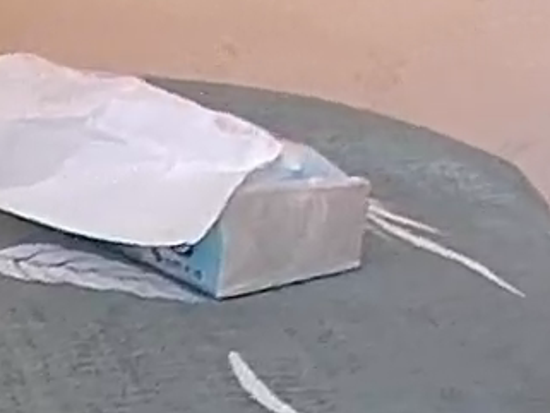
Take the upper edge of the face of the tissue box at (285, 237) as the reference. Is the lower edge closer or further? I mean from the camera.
Further
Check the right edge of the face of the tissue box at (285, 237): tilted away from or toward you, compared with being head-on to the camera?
Away
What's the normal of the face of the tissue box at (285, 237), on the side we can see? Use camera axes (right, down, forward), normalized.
[0.77, 0.30, -0.57]
